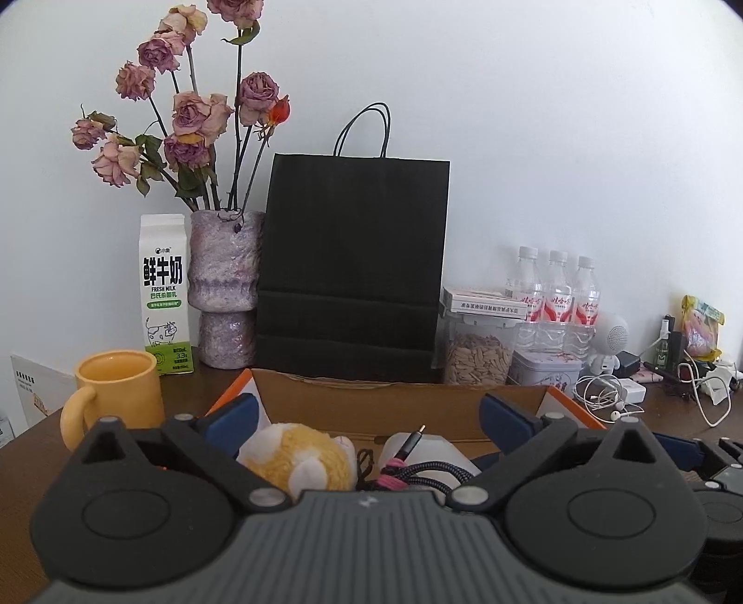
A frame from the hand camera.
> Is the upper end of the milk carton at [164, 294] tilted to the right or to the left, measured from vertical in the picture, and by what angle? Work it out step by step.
Ends: upper [164, 214]; lower [171, 374]
Result: Left by 3°.
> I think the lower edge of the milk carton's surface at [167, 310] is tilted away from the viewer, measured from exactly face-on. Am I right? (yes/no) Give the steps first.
Normal (right, down, forward): (0.59, 0.16, -0.79)
Result: Yes.
